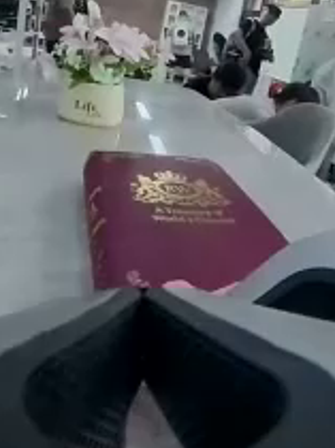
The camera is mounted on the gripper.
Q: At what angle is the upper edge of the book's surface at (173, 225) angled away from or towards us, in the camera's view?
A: 55° away from us
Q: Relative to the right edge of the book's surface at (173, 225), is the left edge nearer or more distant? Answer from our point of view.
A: Nearer
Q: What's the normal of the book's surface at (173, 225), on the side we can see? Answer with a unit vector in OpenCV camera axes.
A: x=0.21, y=-0.80, z=-0.56
